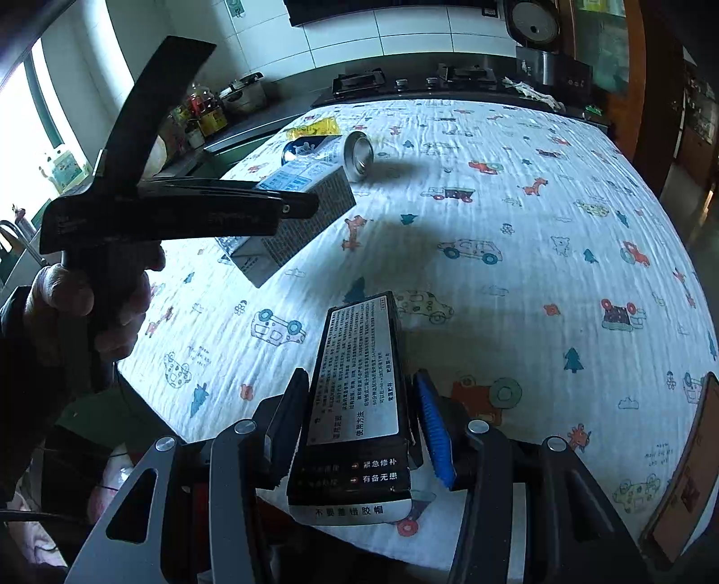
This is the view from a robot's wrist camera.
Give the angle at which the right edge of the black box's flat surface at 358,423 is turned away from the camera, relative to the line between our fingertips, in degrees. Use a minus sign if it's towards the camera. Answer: -16
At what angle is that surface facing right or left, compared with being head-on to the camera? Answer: 19 degrees left.
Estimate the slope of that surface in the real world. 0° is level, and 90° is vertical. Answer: 21 degrees.
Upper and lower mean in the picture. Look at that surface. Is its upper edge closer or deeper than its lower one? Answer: Deeper.
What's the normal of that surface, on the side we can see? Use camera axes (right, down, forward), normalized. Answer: x=-0.27, y=-0.84, z=-0.47
